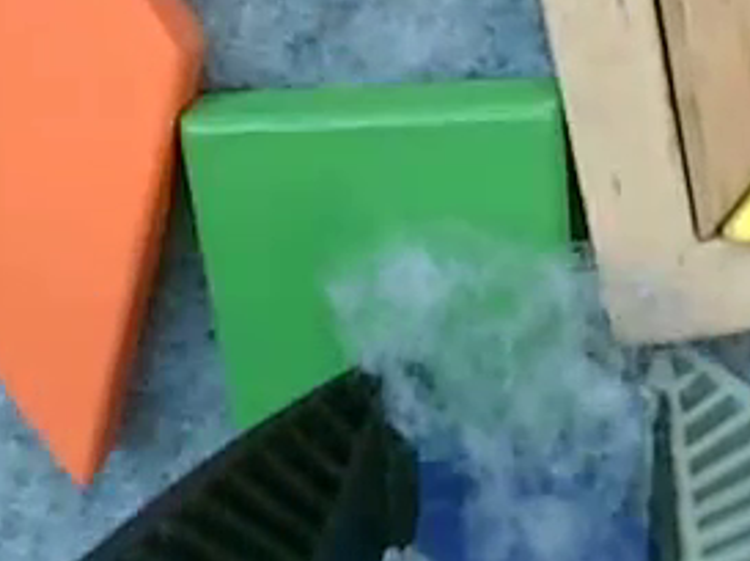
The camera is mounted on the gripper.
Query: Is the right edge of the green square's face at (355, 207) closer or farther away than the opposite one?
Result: closer
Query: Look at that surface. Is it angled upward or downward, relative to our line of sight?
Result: downward
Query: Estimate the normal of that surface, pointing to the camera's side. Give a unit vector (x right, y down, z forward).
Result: x=-0.19, y=0.42, z=-0.89
